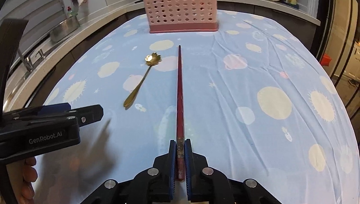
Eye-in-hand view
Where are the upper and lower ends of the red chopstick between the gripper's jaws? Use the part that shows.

<179, 45> and <180, 180>

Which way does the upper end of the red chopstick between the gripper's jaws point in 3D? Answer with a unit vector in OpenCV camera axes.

(-0.01, -0.73, 0.68)

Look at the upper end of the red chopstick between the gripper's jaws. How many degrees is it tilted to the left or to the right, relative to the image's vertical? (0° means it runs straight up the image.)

Left by 1°.

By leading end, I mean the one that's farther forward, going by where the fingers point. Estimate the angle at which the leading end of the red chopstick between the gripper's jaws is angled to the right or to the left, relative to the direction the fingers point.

Left by 1°.

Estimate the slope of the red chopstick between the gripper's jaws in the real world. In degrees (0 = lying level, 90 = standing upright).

2°.

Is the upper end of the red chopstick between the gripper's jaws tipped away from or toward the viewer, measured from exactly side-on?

Away.

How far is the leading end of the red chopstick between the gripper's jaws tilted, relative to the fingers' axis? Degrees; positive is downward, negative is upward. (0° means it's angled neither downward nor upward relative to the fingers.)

-36

